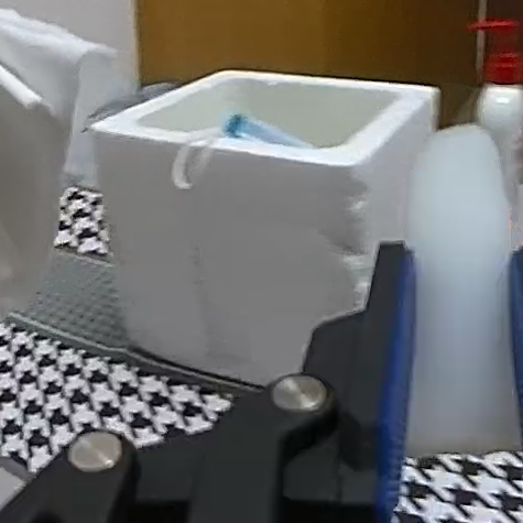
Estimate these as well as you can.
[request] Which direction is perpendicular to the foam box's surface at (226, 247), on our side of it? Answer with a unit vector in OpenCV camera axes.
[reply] (-0.44, 0.46, -0.77)
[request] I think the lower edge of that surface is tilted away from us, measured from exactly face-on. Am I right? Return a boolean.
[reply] True
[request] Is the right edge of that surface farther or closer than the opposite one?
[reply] Closer
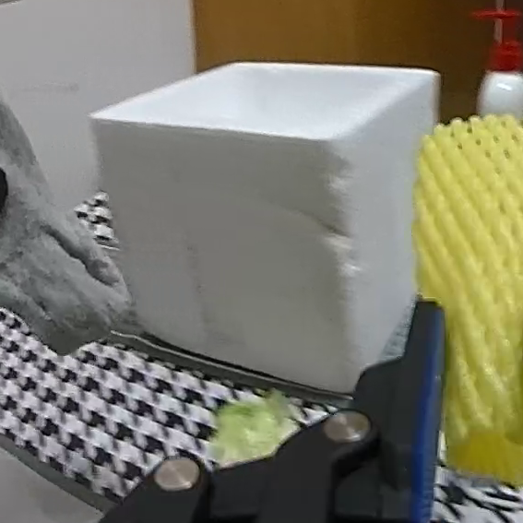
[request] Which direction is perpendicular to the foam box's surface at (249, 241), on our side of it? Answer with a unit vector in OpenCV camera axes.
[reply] (-0.50, 0.48, -0.72)
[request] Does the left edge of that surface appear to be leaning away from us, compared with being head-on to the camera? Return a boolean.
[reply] True
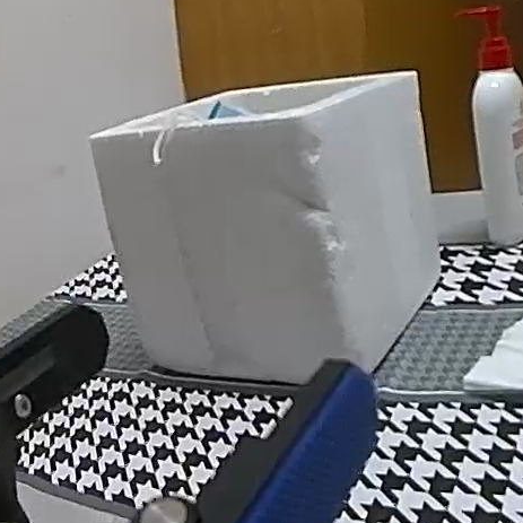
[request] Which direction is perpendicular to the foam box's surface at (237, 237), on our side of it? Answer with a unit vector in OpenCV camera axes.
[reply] (-0.51, 0.38, -0.77)
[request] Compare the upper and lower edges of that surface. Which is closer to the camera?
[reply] Upper
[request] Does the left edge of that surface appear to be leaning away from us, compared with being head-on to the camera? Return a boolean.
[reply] True
